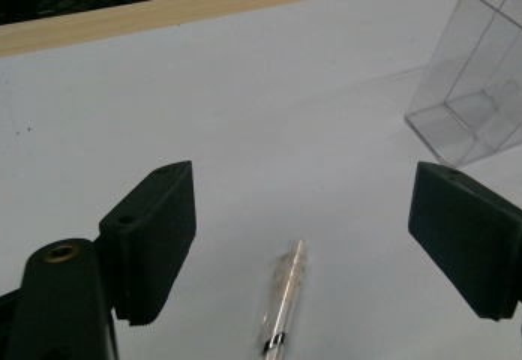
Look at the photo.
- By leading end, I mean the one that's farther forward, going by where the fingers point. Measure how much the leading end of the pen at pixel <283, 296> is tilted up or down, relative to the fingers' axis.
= up by 36 degrees
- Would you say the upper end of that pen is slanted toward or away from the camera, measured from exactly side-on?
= away
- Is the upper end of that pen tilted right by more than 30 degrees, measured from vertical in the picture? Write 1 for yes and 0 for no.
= 0
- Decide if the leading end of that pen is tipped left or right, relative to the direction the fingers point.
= right
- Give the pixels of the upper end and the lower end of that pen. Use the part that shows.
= <299, 239> and <265, 359>
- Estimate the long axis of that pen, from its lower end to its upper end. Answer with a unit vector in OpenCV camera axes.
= (0.31, -0.79, 0.54)
